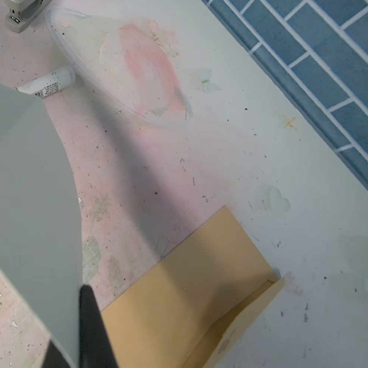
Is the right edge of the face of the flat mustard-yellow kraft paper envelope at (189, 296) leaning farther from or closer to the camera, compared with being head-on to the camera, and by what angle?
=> farther by 32 deg
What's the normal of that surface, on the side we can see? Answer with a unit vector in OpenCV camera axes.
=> x=0.52, y=-0.26, z=-0.81
